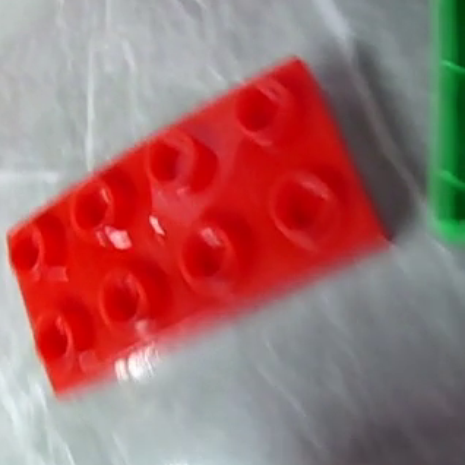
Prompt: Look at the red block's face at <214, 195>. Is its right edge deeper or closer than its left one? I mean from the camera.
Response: Closer

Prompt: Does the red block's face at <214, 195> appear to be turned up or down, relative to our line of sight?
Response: Up

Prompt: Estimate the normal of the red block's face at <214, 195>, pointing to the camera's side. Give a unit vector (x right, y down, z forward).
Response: [-0.34, -0.09, -0.93]

